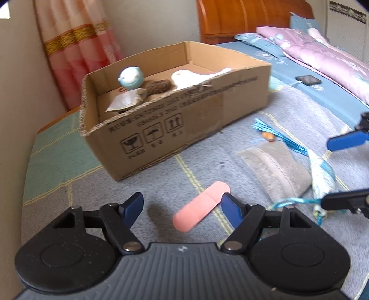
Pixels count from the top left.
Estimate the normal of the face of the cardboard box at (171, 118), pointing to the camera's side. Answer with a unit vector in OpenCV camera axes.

(0.51, 0.59, -0.63)

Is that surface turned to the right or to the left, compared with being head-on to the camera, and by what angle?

right by 31 degrees

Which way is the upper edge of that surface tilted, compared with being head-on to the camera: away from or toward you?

toward

